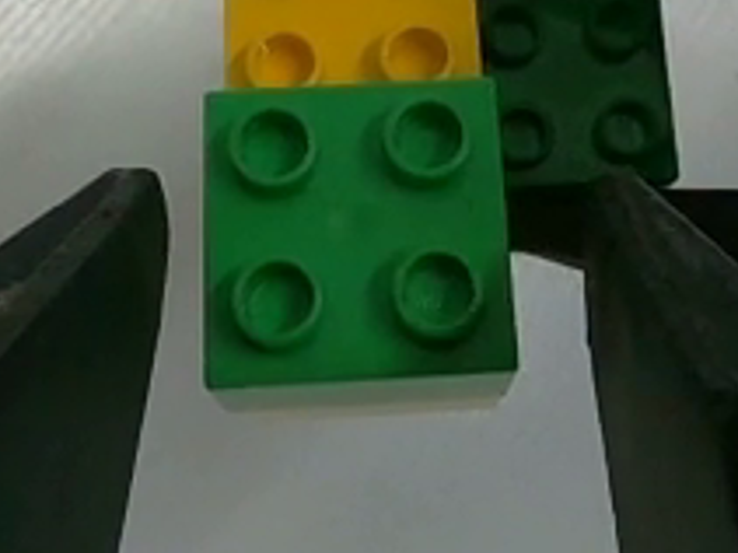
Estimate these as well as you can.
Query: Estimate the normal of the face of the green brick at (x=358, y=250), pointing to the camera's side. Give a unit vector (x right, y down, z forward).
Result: (0.03, -0.14, -0.99)
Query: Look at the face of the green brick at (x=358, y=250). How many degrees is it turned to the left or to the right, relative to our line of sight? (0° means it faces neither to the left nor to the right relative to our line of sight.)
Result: Right by 1 deg.
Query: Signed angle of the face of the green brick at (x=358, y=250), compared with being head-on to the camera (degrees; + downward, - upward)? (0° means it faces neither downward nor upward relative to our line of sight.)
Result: -9
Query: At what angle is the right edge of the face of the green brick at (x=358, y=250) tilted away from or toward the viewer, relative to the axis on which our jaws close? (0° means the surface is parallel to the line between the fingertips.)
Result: Away by 4 deg.
